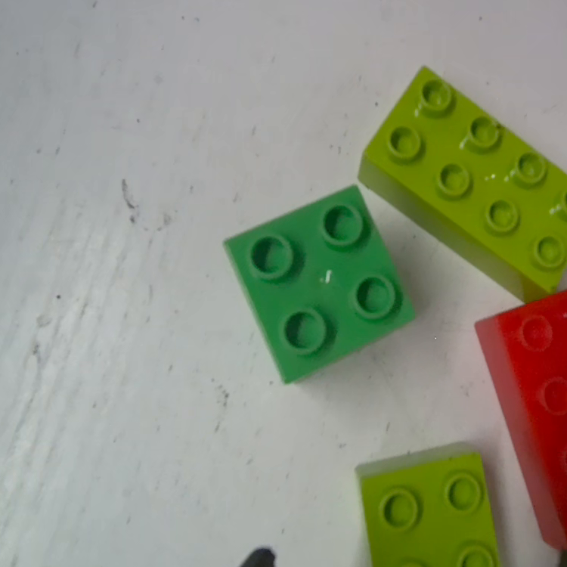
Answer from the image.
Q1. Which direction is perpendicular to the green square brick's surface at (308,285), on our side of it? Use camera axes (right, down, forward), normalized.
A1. x=-0.03, y=-0.17, z=-0.98

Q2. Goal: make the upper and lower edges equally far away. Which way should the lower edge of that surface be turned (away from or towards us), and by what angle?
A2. turn it away from us by 10 degrees

